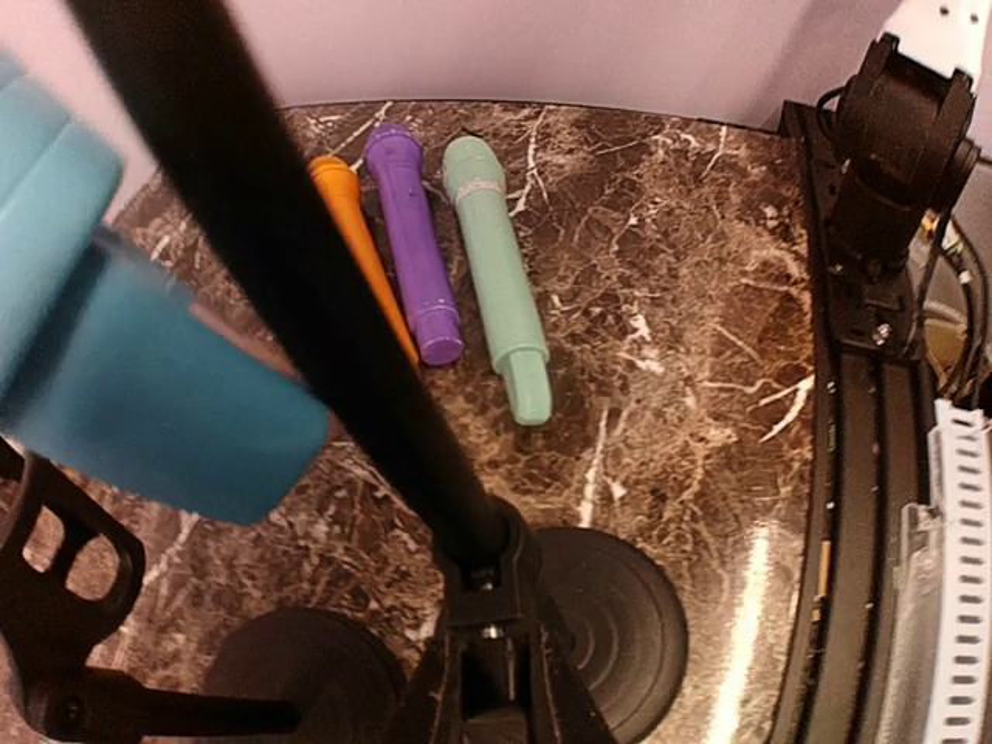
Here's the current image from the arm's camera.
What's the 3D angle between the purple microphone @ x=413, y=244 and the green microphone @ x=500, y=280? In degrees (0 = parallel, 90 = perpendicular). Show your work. Ends: upper x=386, y=123; lower x=441, y=365
Axis, lower to upper (right, down, forward): x=-0.25, y=-0.83, z=0.51
Other ends: upper x=461, y=137; lower x=537, y=424
Other axis, lower to upper: x=-0.19, y=-0.84, z=0.50
Result: 4 degrees.
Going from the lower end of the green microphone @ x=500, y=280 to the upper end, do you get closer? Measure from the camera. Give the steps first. Ends: upper x=461, y=137; lower x=537, y=424
Axis, lower to upper (right, down, forward): x=-0.19, y=-0.84, z=0.50
Result: No.
